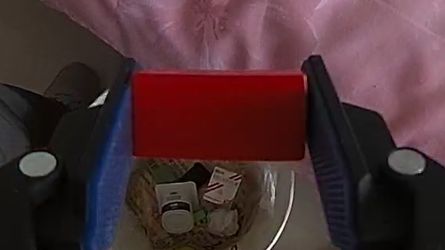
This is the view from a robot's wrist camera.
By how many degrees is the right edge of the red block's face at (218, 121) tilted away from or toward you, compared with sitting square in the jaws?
Toward me by 1 deg.
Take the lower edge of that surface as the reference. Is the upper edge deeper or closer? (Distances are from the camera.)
Closer.
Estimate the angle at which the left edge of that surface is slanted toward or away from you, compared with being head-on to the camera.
Away from me by 1 deg.
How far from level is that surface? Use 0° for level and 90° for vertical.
26 deg.
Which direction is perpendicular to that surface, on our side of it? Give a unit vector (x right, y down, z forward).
(0.00, 0.26, -0.97)
